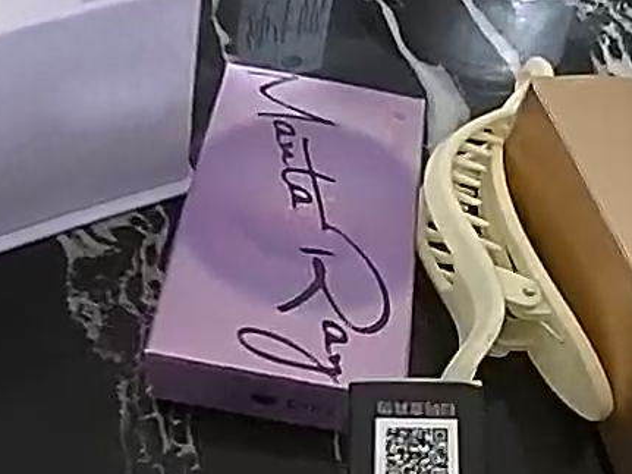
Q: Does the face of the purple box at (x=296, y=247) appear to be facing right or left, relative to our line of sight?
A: right
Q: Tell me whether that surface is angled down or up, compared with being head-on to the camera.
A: up
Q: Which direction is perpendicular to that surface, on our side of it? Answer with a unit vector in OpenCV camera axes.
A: [0.17, -0.64, -0.75]
